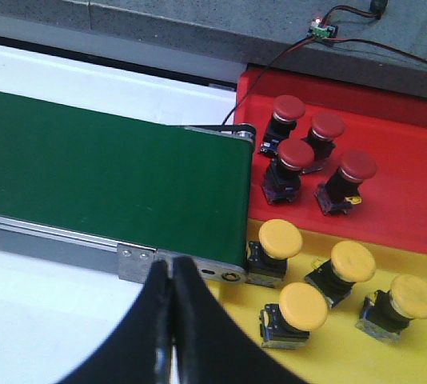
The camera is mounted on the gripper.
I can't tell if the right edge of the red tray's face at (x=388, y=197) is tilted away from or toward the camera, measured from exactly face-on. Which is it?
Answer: away from the camera
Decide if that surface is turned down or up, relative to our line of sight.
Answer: up
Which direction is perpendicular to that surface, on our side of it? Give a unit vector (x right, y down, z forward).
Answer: x=0.18, y=-0.58, z=-0.80
